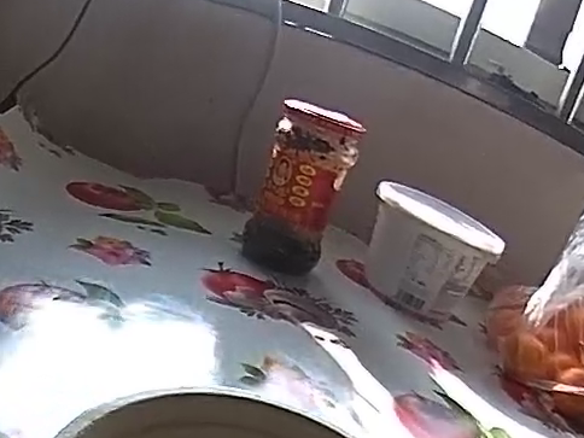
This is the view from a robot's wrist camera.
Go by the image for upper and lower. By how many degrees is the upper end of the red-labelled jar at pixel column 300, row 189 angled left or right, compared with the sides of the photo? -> 17° right.
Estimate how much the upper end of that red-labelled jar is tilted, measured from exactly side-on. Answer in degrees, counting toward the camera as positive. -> 12
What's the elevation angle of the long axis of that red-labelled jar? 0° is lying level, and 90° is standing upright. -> 88°.
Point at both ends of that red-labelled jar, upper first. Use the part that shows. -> column 324, row 106 and column 275, row 271
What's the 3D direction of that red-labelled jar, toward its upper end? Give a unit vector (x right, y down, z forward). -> (0.29, -0.92, -0.24)
